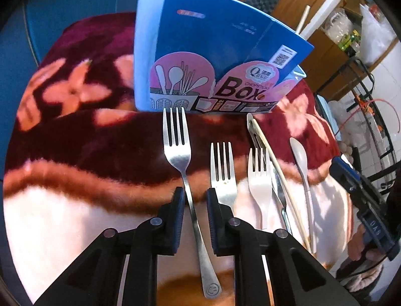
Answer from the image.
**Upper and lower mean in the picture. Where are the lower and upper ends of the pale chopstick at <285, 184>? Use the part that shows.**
<308, 253> and <251, 118>

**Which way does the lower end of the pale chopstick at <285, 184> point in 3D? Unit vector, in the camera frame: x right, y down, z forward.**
[0.46, 0.88, -0.12]

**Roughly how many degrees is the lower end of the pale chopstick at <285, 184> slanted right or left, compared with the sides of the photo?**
23° right

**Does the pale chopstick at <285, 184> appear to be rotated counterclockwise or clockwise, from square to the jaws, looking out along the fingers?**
Counterclockwise

